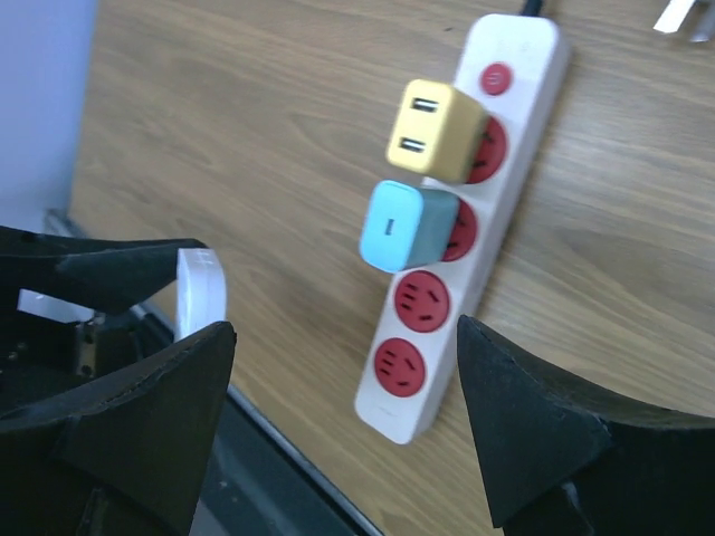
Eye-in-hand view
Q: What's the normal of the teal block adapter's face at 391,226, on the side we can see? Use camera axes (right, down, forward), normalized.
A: x=-0.59, y=0.08, z=-0.80
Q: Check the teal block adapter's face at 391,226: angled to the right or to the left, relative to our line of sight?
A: Left.
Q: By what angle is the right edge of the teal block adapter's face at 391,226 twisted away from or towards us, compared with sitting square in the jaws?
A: Towards by 36 deg.
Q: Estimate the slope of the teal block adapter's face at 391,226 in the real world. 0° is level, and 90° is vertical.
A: 1 deg.
